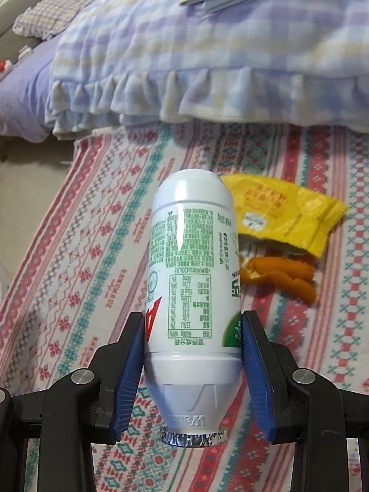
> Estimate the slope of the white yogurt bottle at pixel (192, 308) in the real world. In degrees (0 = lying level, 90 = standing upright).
7 degrees.
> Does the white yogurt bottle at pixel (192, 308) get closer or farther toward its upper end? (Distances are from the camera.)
Farther.
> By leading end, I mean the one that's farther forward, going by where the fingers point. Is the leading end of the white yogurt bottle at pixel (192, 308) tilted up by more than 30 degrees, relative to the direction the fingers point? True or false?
True.
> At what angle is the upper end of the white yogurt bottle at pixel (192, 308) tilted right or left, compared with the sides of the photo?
1 degree left.
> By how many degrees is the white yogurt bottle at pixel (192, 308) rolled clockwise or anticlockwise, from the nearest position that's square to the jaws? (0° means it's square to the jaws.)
1 degree anticlockwise.
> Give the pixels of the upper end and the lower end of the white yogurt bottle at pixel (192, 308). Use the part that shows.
(191, 168) and (195, 446)
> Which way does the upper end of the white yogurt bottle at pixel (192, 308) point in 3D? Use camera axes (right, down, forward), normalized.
(0.00, -0.92, 0.40)
